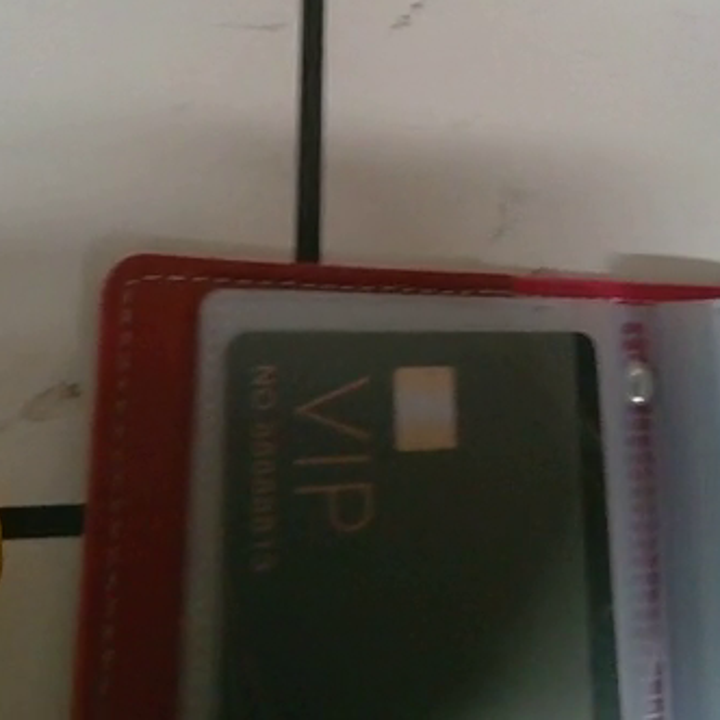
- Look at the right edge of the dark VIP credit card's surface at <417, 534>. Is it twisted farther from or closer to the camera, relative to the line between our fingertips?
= farther
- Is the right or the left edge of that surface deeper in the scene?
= right
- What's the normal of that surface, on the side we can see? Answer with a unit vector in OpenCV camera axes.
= [0.25, -0.05, -0.97]
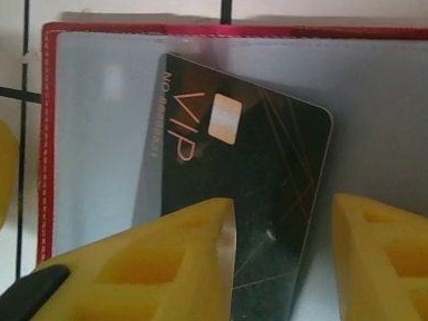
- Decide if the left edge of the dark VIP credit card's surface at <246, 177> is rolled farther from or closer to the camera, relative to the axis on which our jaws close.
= farther
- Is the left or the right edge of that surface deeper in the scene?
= left
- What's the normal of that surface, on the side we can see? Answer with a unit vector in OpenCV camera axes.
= [-0.59, 0.20, -0.78]
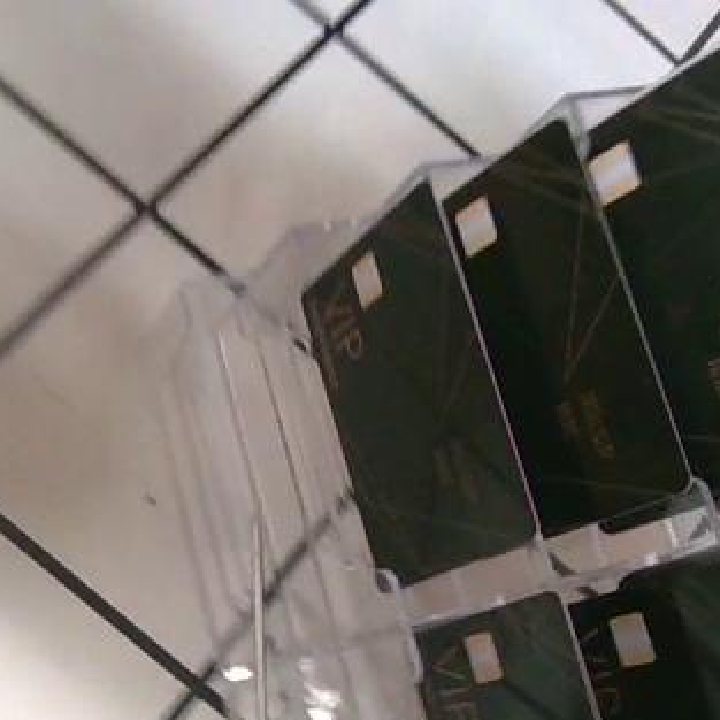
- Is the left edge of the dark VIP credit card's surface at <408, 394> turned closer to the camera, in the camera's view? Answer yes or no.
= no
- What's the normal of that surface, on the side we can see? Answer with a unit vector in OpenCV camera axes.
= [-0.76, -0.01, -0.65]
